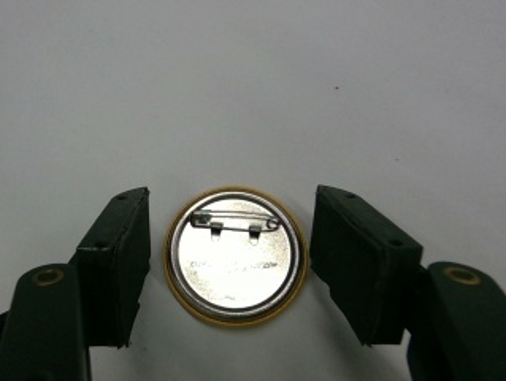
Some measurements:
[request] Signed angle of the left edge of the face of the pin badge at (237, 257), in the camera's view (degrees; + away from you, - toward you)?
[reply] -3
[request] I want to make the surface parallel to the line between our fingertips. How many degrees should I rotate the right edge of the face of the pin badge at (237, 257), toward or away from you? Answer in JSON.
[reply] {"turn": "away", "degrees": 3}
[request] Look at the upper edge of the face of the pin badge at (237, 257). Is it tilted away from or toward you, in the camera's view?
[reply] away
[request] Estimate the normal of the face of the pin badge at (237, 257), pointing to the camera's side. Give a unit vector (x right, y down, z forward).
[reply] x=0.09, y=-0.44, z=-0.89
